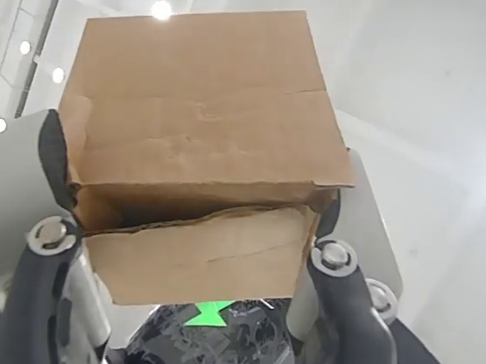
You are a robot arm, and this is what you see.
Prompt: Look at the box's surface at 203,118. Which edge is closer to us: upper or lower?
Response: Lower.

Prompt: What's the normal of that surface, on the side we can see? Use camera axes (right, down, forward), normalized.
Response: (0.07, -0.53, -0.84)

